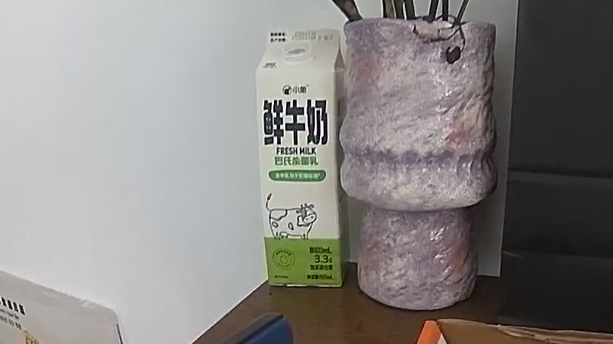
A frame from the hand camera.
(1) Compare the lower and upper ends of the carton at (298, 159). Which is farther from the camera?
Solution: The lower end.
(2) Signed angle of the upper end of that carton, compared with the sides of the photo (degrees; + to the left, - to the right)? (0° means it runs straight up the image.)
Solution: 3
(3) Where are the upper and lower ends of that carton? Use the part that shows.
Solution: (295, 29) and (307, 288)
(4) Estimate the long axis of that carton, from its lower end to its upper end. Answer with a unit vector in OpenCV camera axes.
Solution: (-0.05, -0.98, -0.20)
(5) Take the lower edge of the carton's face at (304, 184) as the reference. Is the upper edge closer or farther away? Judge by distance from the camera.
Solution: Closer.
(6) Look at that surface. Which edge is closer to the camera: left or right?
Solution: The right edge.
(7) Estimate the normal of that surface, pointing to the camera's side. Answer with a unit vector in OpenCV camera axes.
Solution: (-0.20, 0.22, -0.96)
